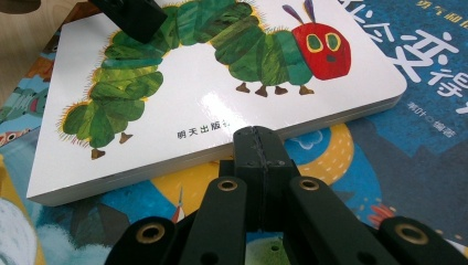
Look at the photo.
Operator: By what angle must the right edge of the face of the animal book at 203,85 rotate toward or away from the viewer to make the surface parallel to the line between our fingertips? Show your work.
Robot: Normal (right, down, forward): [-0.11, -0.50, -0.86]
Line between the fingertips: [1.00, 0.01, 0.01]
Result: Turn it away from the viewer by 7°
